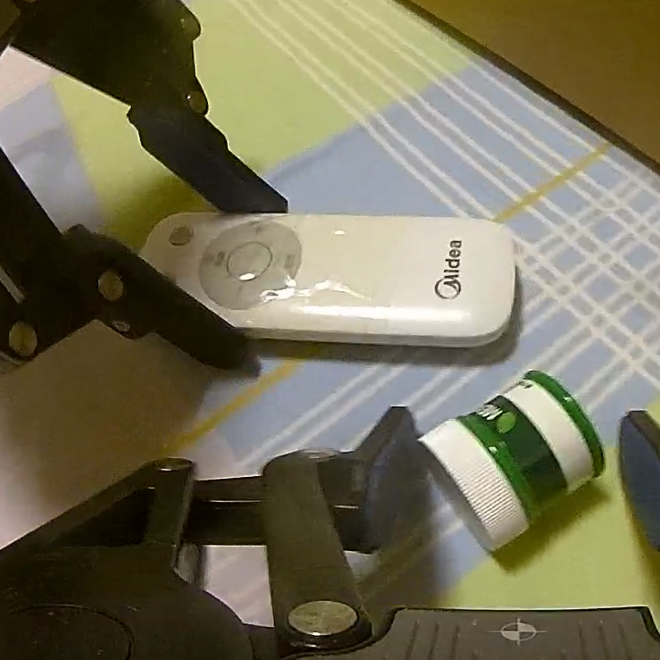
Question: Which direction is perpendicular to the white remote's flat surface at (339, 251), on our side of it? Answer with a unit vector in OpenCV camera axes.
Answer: (-0.21, -0.48, -0.85)

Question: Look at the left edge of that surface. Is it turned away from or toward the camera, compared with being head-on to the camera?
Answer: Away

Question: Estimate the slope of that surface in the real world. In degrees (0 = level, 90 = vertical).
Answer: 2°

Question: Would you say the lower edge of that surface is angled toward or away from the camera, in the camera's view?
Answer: Toward

